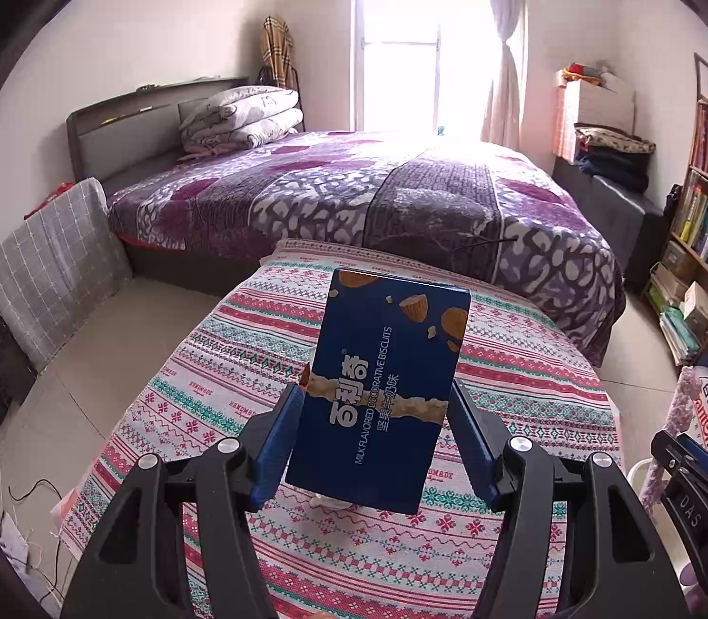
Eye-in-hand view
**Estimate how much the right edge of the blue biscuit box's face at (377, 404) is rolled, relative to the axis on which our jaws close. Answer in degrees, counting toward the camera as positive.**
6

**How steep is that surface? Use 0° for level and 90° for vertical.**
38°

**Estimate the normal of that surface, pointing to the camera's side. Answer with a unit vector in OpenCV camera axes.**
(-0.17, -0.19, -0.97)

